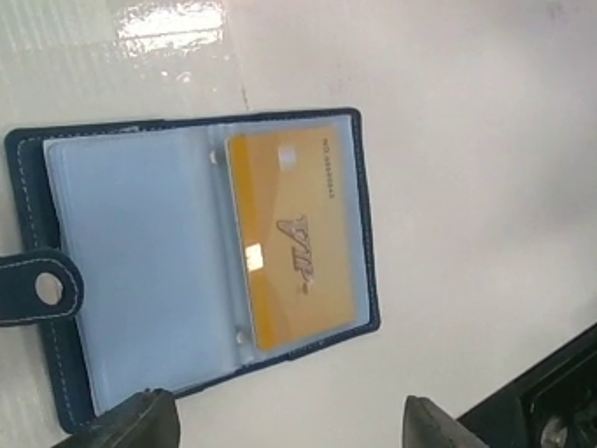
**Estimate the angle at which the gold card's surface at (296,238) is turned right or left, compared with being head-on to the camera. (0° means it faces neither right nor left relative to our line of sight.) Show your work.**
Normal (right, down, forward): x=0.62, y=0.00, z=-0.79
Result: Right by 38 degrees.

